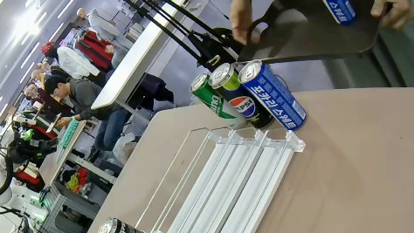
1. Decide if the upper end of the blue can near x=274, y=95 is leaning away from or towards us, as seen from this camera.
Towards
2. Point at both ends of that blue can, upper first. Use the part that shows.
x=245, y=65 and x=301, y=126
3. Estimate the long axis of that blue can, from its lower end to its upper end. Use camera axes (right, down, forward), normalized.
[-0.71, -0.60, -0.37]
